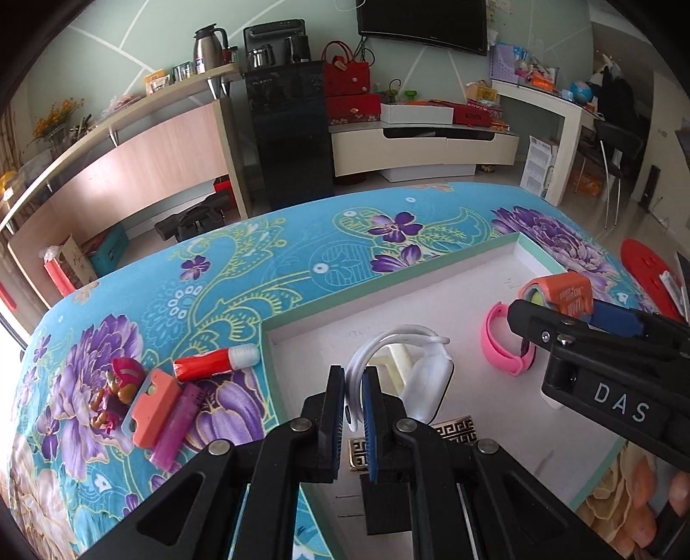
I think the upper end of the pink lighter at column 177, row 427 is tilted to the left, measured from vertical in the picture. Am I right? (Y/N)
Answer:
N
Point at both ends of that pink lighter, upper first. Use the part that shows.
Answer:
column 198, row 386 and column 158, row 469
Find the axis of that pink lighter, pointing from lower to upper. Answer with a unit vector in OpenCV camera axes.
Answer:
[0.30, -0.68, 0.67]
